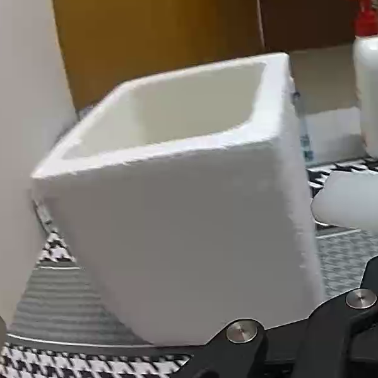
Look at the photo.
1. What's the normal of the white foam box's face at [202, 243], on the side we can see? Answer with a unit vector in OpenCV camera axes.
(-0.22, 0.55, -0.81)
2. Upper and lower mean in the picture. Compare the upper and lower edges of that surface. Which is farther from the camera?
the lower edge
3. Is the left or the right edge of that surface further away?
the left edge
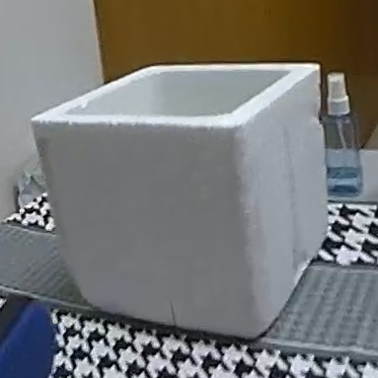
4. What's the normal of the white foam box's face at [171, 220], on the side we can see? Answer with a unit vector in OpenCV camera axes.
(-0.46, 0.39, -0.80)
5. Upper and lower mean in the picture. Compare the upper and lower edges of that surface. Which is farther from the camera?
the lower edge
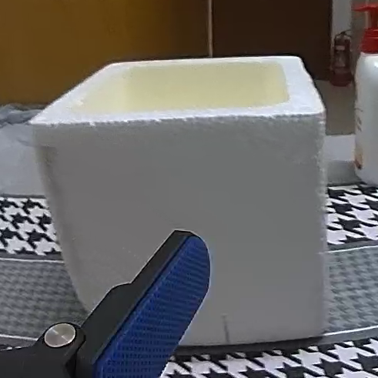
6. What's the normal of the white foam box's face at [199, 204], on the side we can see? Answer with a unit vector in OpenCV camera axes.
(-0.12, 0.43, -0.89)
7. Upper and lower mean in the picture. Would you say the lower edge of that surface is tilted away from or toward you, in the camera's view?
away from me
